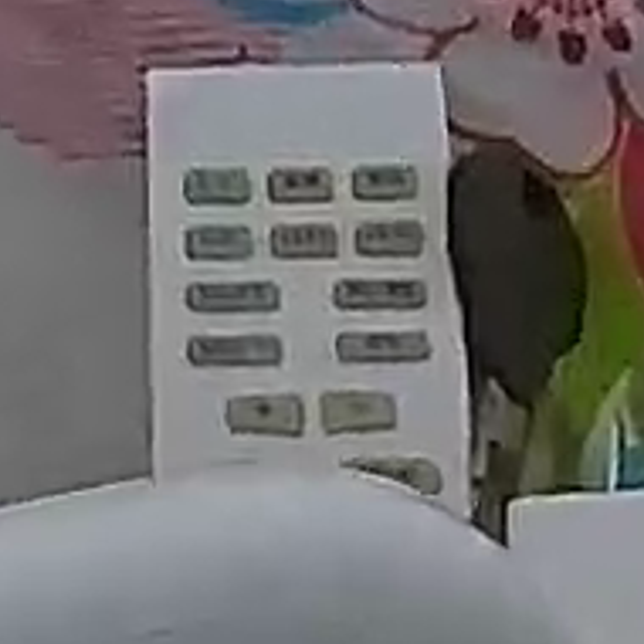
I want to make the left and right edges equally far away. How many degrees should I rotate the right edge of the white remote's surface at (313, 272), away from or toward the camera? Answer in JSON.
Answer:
{"turn": "toward", "degrees": 2}
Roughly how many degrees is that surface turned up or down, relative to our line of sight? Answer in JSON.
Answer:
{"direction": "up", "degrees": 24}
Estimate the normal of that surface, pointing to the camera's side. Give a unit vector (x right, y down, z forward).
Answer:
[0.04, -0.39, -0.92]
